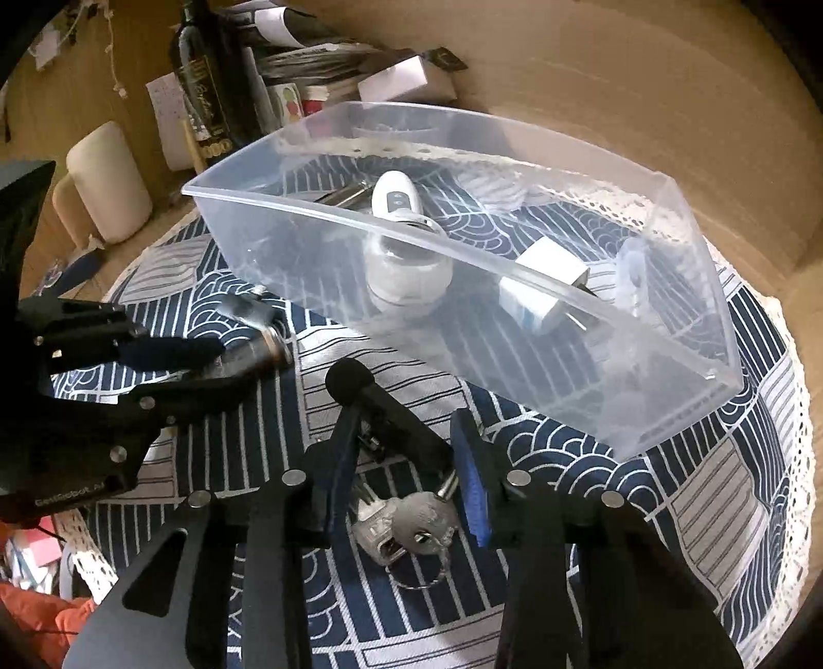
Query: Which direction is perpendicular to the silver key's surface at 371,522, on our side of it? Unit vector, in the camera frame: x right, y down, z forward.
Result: (0.00, -0.63, -0.78)
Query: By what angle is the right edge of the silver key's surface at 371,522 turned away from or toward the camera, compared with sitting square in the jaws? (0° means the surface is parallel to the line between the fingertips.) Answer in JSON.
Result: {"direction": "toward", "degrees": 1}
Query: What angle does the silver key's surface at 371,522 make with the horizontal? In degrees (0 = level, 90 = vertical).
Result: 3 degrees
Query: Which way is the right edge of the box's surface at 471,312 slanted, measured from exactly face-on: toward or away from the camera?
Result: toward
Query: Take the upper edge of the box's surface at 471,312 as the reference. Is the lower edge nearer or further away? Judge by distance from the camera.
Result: further away
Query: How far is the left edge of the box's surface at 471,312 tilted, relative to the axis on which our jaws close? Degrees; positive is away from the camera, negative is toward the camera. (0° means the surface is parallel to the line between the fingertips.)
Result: 29
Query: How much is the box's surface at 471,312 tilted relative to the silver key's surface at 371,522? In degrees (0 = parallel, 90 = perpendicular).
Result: 83 degrees
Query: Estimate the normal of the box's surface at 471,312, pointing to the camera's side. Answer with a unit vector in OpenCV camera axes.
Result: (-0.48, 0.75, -0.45)
